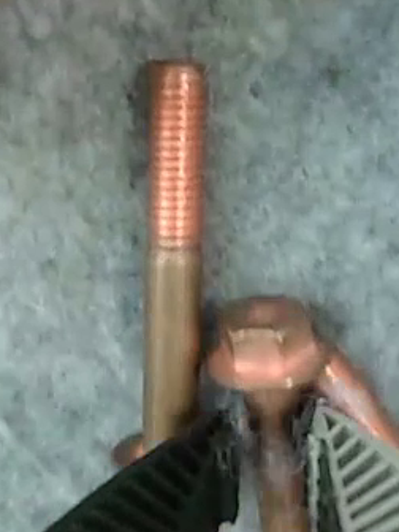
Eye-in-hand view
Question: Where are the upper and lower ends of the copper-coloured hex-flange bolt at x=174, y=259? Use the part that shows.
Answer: x=181, y=61 and x=166, y=448

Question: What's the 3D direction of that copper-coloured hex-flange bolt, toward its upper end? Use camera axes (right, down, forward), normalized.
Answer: (0.05, -0.96, -0.27)

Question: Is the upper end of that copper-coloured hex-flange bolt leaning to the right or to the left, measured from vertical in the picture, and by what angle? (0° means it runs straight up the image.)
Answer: to the right by 2 degrees

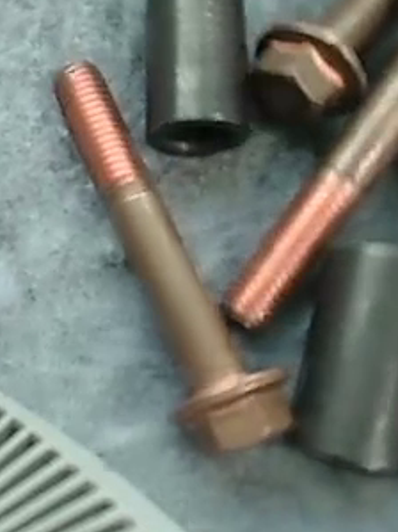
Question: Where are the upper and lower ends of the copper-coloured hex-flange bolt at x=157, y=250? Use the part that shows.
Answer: x=68, y=65 and x=251, y=446

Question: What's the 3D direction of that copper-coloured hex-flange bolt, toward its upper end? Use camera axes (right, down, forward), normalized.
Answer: (-0.42, -0.88, 0.23)

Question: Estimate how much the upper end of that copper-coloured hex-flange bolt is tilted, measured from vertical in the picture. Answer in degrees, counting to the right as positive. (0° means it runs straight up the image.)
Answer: -26

